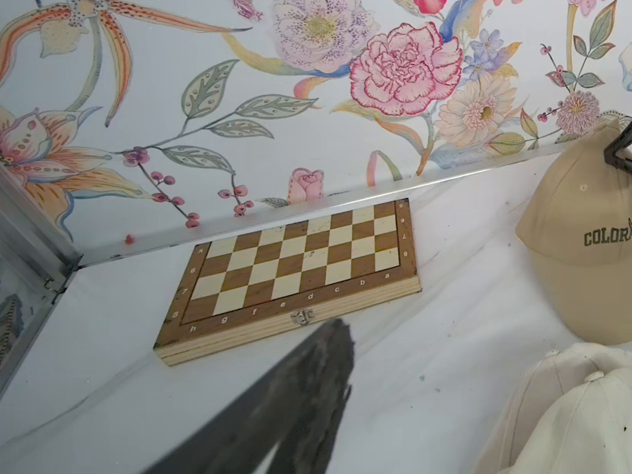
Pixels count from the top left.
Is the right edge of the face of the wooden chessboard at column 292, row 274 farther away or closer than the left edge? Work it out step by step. Normal (right, down, forward): (-0.29, -0.65, -0.71)
Result: closer
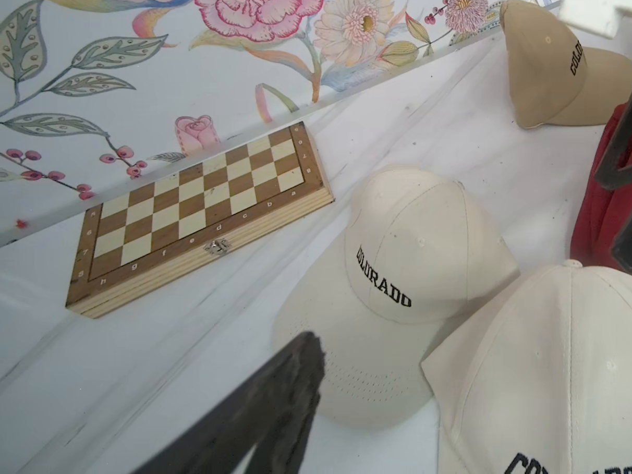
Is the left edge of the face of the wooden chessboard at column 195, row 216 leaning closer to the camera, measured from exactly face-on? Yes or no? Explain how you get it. Normal (right, down, forward): (-0.41, -0.48, -0.78)
Result: no
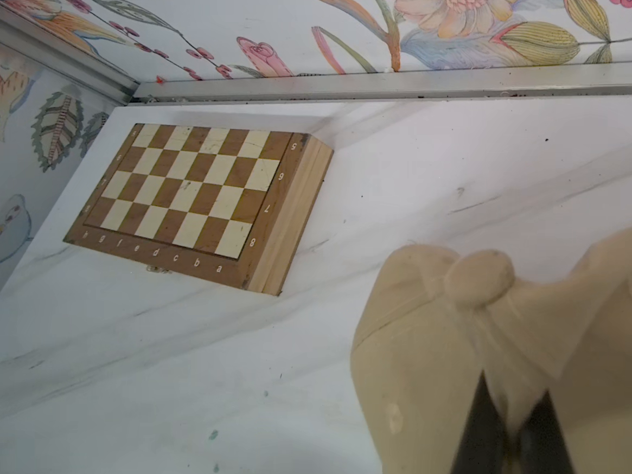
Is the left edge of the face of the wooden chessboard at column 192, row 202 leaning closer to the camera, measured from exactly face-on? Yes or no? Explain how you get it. Normal (right, down, forward): (-0.67, -0.27, -0.69)
Result: no
